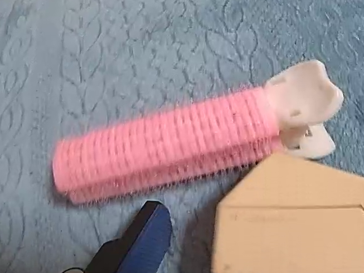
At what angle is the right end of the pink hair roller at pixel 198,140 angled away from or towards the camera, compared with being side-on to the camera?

3° towards the camera

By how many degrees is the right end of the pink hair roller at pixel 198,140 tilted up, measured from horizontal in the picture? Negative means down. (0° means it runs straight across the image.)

15

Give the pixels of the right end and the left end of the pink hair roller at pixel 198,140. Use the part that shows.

344,101 and 53,178

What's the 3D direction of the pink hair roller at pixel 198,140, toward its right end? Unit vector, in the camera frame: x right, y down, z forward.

[0.96, -0.25, -0.09]

